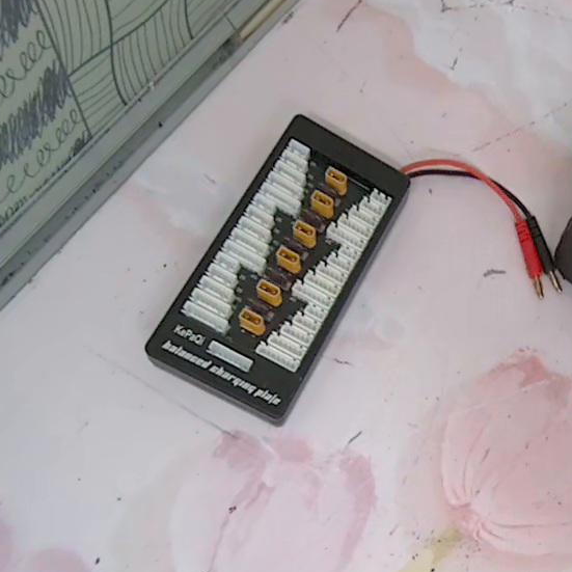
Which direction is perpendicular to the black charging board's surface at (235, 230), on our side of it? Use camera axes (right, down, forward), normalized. [-0.01, -0.40, -0.92]
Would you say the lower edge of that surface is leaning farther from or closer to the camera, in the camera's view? closer
